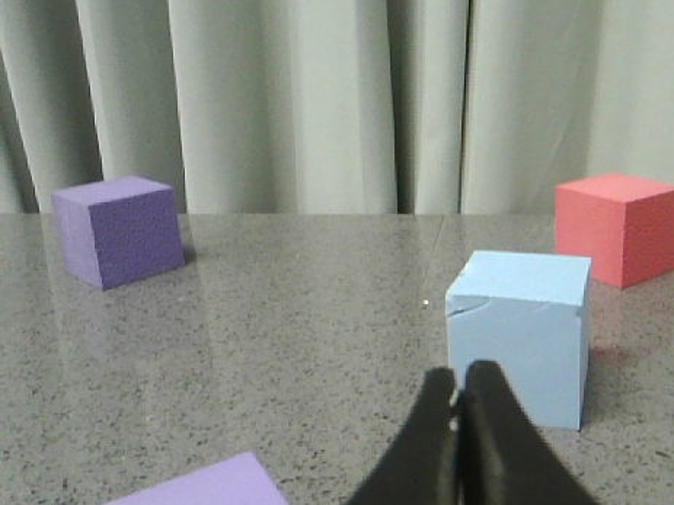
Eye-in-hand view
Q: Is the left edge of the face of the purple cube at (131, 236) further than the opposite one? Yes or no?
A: no
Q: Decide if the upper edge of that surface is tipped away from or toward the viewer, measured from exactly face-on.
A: toward
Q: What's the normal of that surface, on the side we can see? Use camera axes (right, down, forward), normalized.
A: [0.66, 0.17, -0.73]
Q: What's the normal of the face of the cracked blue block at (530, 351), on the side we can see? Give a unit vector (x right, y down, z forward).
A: [-0.40, 0.32, -0.86]
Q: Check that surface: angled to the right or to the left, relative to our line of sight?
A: left
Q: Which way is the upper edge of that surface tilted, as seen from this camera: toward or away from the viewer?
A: toward
